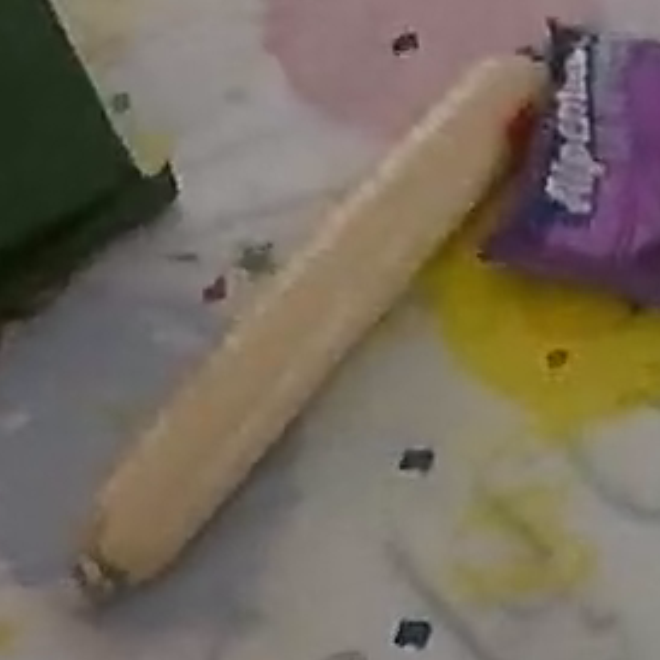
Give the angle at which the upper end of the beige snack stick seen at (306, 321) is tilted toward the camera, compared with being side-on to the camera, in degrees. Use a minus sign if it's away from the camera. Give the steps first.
Ends: upper (537, 60); lower (88, 592)
Axis, lower to upper (right, down, forward): (0.59, -0.69, 0.41)
Result: -25

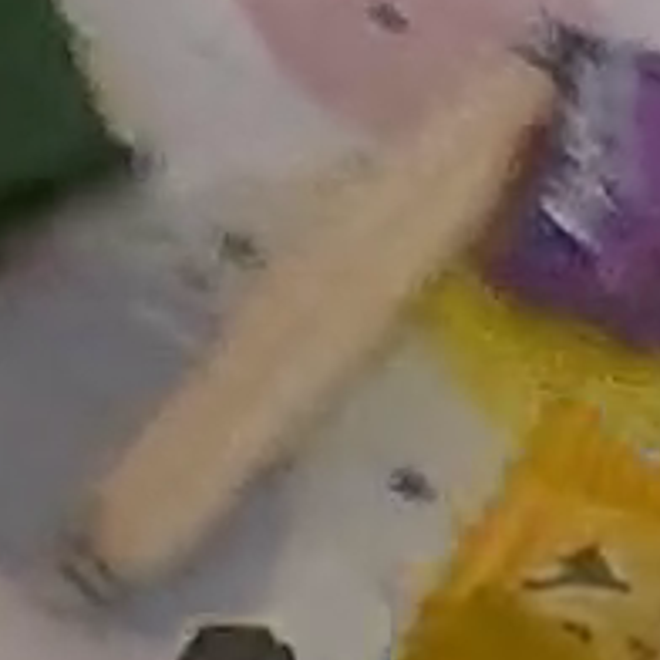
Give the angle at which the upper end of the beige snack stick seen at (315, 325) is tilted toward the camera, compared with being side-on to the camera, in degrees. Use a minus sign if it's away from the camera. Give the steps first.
Ends: upper (547, 65); lower (83, 586)
Axis, lower to upper (right, down, forward): (0.59, -0.66, 0.47)
Result: -28

